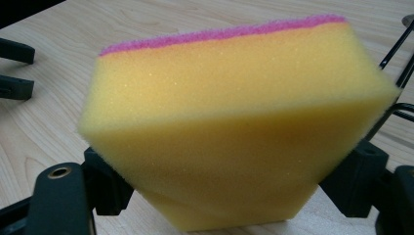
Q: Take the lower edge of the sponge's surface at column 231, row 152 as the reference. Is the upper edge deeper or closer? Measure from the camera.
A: closer
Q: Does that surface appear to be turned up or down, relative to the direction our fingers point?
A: down
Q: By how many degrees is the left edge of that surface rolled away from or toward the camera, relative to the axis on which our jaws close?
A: toward by 4 degrees
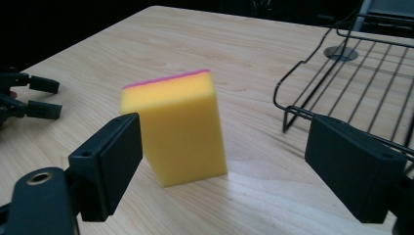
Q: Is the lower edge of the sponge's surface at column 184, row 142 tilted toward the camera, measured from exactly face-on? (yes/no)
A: no
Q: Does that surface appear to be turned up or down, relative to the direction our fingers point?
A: down
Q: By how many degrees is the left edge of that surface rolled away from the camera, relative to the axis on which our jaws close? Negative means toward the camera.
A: -9
